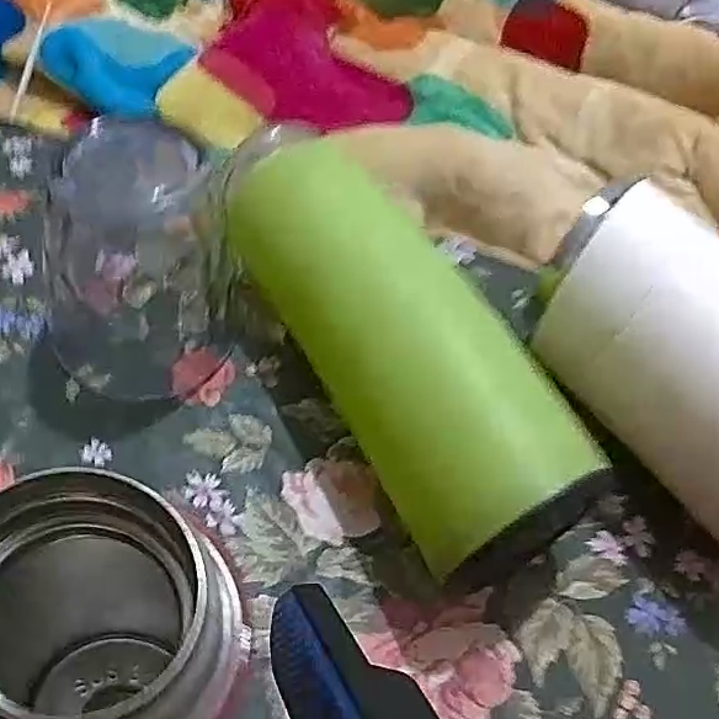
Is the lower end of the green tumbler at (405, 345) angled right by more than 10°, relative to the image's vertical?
yes
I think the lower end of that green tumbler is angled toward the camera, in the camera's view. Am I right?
yes
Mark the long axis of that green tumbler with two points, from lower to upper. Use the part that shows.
(530, 555) and (260, 146)
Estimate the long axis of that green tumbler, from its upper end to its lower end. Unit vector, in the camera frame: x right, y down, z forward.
(0.48, 0.75, -0.46)
